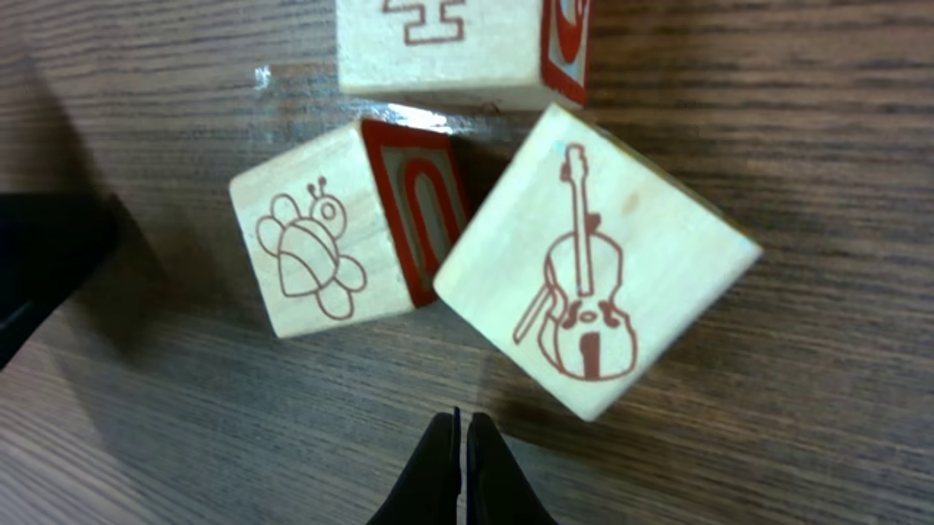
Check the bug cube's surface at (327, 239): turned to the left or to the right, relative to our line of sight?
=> Left.
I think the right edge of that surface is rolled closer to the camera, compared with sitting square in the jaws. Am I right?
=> Yes.
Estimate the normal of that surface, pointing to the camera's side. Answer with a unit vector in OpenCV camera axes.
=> [-0.40, 0.18, -0.90]
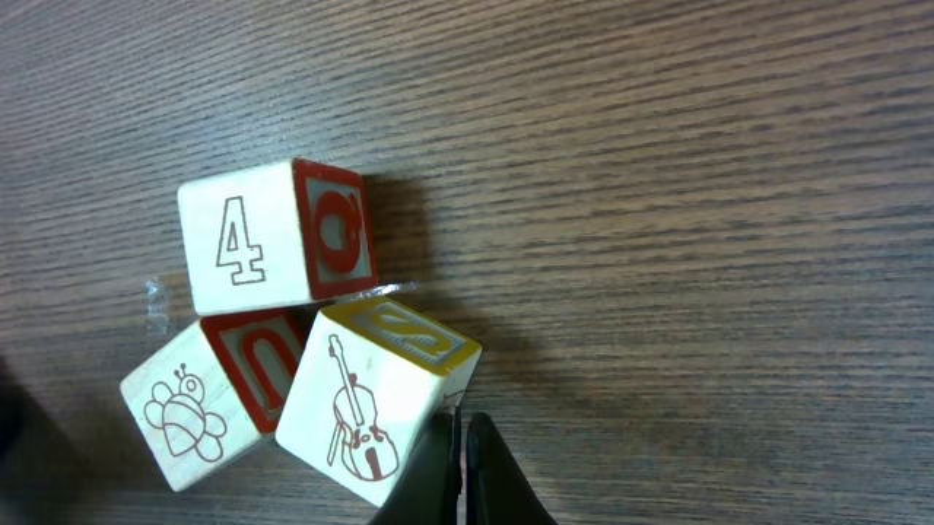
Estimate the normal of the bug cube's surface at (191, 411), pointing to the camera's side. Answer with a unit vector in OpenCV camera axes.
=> [-0.28, 0.07, -0.96]
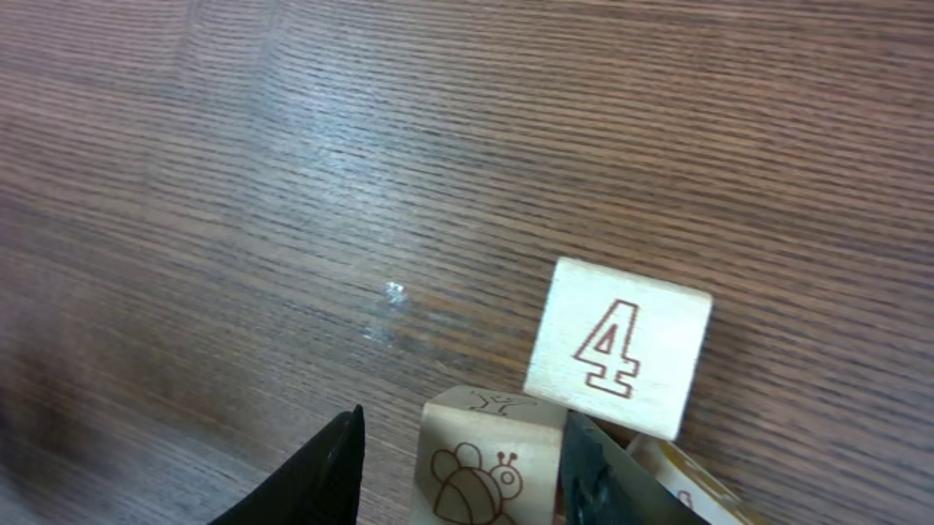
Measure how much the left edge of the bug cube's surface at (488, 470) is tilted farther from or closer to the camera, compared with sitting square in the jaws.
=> Farther by 14°.
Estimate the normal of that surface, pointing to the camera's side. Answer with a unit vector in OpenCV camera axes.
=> [-0.25, -0.07, -0.97]
